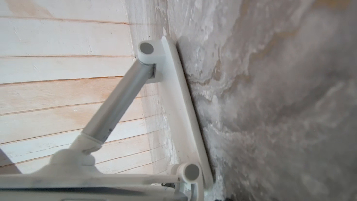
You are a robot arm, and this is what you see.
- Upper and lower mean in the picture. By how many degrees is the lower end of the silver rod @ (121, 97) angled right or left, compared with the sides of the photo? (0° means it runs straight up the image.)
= Left by 36 deg
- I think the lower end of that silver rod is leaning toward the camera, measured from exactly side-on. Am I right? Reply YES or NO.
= YES
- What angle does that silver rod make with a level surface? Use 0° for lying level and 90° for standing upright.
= 43 deg
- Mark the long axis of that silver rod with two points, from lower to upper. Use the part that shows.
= (92, 138) and (148, 60)
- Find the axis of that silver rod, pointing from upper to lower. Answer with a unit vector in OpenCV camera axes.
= [-0.46, 0.80, -0.38]
